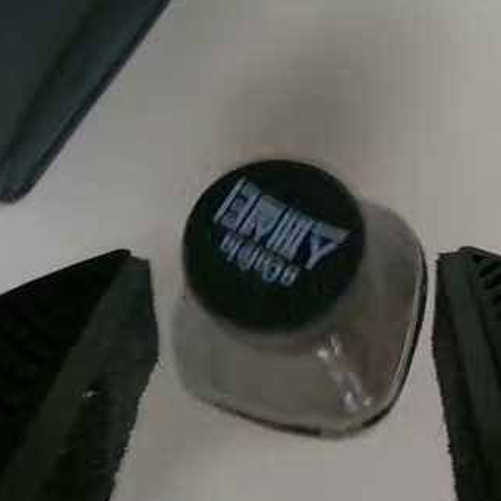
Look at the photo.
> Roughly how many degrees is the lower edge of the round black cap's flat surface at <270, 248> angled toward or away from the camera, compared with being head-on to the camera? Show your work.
Normal (right, down, forward): (-0.15, -0.30, -0.94)
Result: Toward by 18 degrees.
